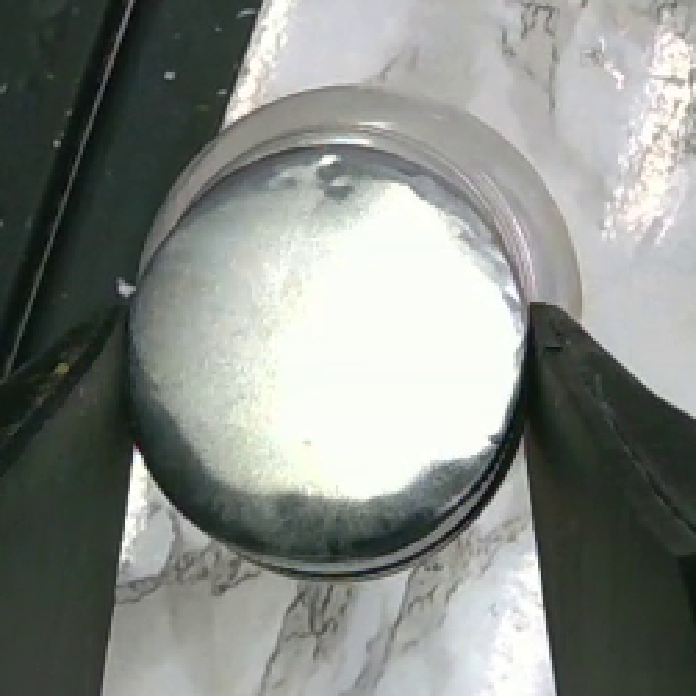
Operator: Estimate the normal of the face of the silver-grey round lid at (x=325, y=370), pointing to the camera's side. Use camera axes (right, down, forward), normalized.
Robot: [-0.08, -0.13, -0.99]
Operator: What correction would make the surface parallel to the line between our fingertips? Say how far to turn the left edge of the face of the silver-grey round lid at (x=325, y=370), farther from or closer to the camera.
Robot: Turn it closer to the camera by 3 deg.
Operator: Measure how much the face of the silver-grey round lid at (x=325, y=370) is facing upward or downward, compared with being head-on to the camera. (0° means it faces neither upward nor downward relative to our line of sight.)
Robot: Up by 6 deg.
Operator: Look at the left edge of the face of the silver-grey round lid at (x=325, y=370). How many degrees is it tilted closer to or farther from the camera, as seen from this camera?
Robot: Farther by 6 deg.
